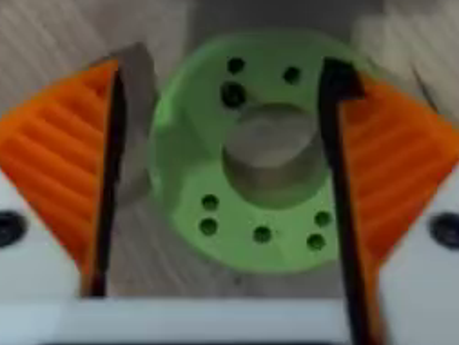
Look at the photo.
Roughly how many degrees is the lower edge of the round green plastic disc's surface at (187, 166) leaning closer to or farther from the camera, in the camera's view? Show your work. Normal (right, down, forward): (0.04, 0.34, -0.94)
Result: 19 degrees farther
